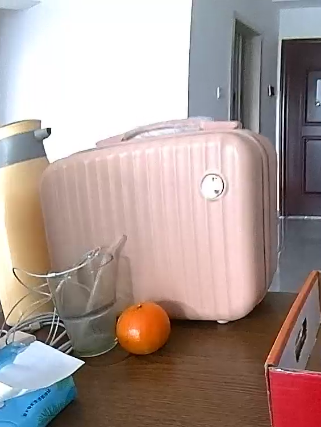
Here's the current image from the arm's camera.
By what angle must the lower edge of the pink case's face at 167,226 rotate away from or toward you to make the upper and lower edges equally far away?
Turn it toward me by 15 degrees
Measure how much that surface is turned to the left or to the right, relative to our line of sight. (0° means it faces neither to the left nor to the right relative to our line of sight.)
To the left by 24 degrees
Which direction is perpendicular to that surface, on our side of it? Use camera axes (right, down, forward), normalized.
x=-0.42, y=0.21, z=-0.88
